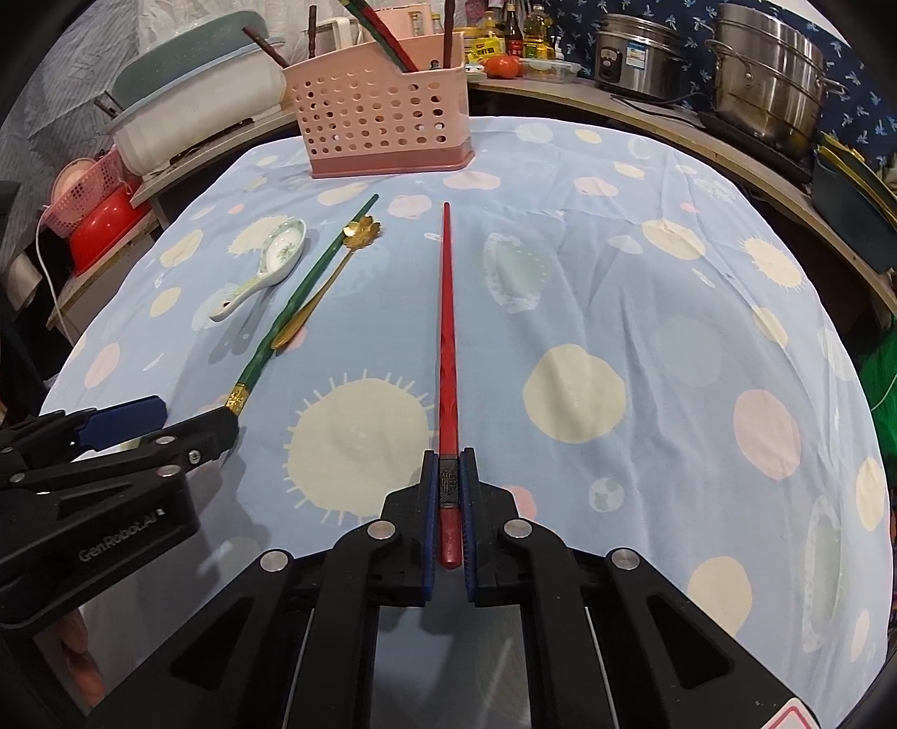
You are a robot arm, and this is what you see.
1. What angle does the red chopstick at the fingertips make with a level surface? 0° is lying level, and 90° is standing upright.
3 degrees.
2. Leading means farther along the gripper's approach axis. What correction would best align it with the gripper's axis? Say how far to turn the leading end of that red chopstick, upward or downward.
Turn it downward by 36 degrees.
